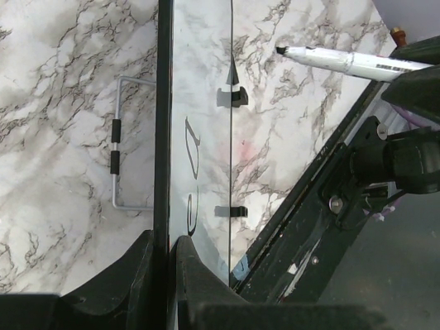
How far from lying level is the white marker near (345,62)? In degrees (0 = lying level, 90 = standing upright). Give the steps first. Ends: right (425,75); left (275,50)
Axis, left to right (right, down, forward): (0.98, 0.21, 0.00)
Up: (0.54, -0.14, -0.83)
Result: 30 degrees
